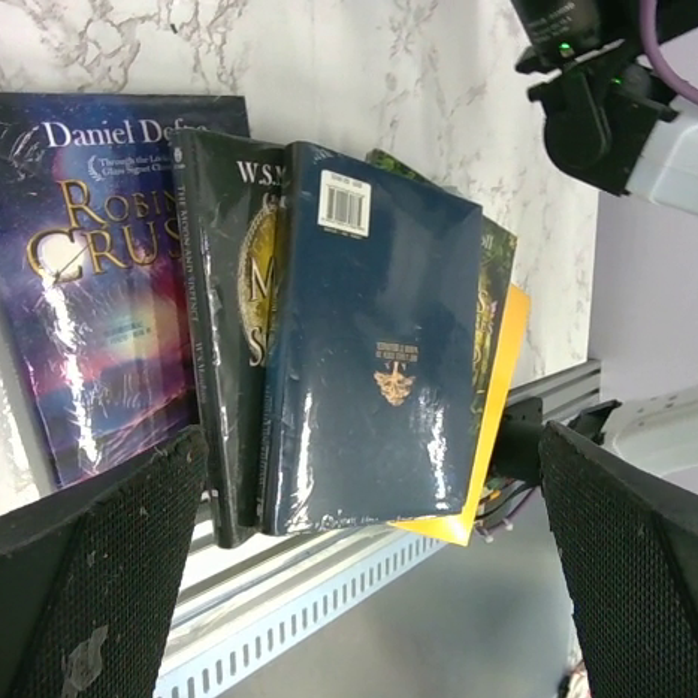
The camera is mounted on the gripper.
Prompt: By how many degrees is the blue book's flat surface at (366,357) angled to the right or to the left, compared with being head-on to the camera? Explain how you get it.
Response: Normal (right, down, forward): (0.58, 0.01, -0.81)
Result: right by 37 deg

